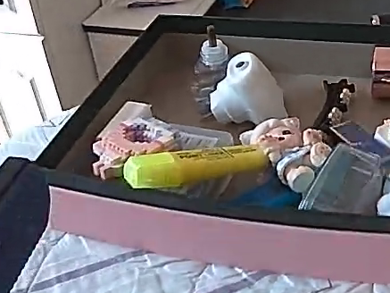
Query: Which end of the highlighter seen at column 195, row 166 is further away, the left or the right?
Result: the right end
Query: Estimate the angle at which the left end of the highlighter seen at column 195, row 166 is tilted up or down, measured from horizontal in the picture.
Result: down by 9°
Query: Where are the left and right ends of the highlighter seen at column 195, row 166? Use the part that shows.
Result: column 122, row 176 and column 268, row 154
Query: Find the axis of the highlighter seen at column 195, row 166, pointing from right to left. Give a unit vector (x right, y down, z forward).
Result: [-0.85, 0.12, -0.51]
